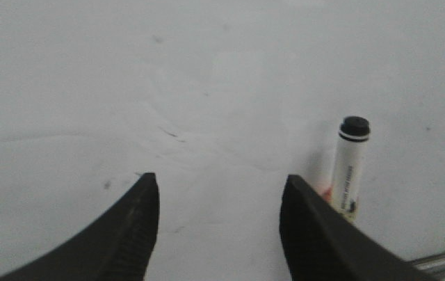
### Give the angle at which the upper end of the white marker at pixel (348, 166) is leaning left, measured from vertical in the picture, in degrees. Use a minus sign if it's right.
-7

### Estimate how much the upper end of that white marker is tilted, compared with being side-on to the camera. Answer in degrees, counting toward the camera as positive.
37

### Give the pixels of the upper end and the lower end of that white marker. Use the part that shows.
(354, 116) and (341, 218)

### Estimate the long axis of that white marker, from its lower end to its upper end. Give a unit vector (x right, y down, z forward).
[-0.06, -0.84, -0.54]

